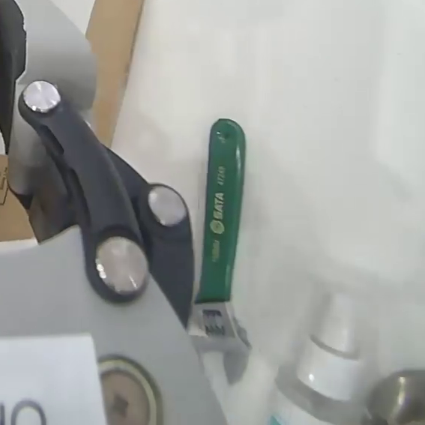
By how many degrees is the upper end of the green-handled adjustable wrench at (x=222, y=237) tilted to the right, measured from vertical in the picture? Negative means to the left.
4
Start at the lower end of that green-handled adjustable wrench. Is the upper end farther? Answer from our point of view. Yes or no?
No
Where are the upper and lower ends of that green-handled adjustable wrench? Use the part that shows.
(x=227, y=119) and (x=209, y=375)
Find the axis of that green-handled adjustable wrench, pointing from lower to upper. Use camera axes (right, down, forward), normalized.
(0.14, -0.98, -0.15)
